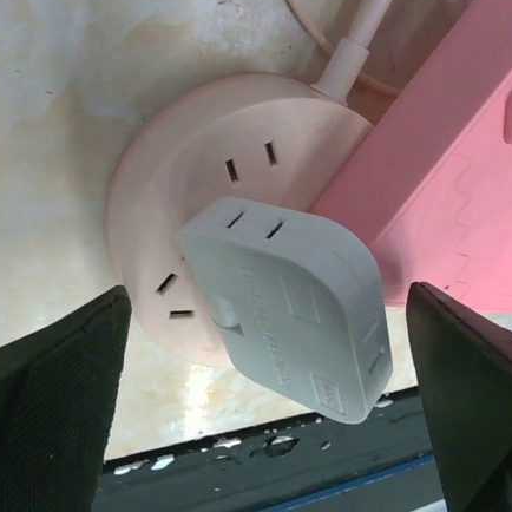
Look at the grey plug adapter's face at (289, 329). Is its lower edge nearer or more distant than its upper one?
More distant
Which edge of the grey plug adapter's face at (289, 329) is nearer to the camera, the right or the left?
Right
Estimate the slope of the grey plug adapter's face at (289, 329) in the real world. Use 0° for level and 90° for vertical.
60°
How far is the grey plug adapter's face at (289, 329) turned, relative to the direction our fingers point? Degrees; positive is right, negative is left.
-35
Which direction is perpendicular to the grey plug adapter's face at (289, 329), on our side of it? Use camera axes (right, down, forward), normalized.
x=-0.58, y=0.61, z=-0.54
